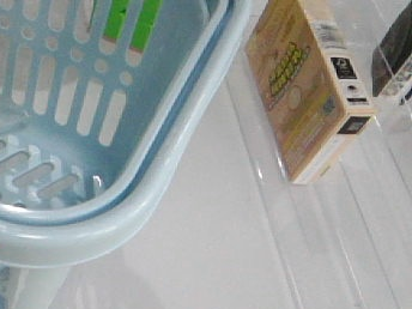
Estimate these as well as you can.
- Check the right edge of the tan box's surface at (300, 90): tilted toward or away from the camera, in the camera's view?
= Toward
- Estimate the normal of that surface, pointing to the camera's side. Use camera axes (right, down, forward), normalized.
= [-0.91, -0.03, -0.41]
